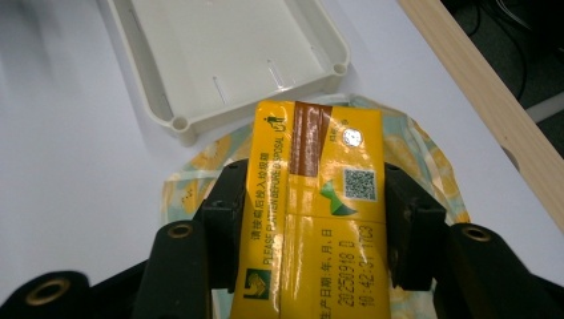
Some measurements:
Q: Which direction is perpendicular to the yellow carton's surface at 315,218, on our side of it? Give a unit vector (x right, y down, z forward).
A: (0.01, -0.37, -0.93)
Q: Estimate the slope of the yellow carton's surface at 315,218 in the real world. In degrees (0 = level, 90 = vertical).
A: 7°
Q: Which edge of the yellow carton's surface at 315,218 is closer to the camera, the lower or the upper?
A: Lower
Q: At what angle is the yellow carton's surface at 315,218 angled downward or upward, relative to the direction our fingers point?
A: 40° up
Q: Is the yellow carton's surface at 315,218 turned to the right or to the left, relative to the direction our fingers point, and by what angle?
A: 0°
